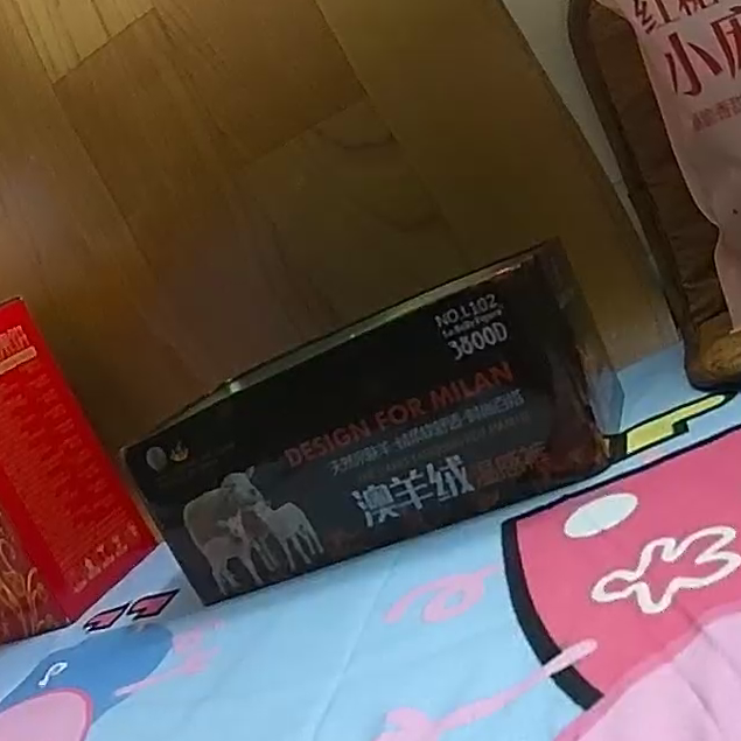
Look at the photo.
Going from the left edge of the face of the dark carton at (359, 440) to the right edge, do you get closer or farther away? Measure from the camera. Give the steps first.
Normal (right, down, forward): x=-0.31, y=0.26, z=-0.91
Result: Closer.
